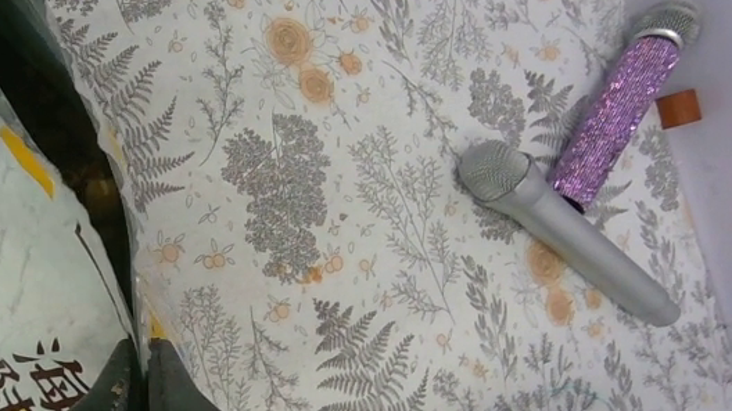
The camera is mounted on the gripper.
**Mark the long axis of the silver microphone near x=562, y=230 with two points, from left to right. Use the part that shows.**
x=466, y=151 and x=673, y=322

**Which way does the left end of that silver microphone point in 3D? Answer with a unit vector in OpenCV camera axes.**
(-0.71, -0.56, -0.43)

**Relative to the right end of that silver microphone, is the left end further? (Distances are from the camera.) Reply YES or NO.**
NO

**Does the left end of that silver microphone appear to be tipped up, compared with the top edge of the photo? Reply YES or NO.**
YES

